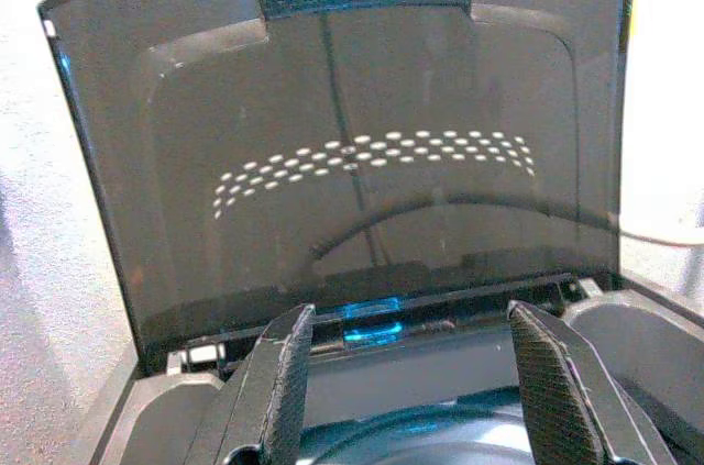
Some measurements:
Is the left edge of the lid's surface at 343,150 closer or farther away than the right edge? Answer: Closer.
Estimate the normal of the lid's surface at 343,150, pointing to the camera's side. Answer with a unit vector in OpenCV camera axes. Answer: (0.17, 0.26, -0.95)
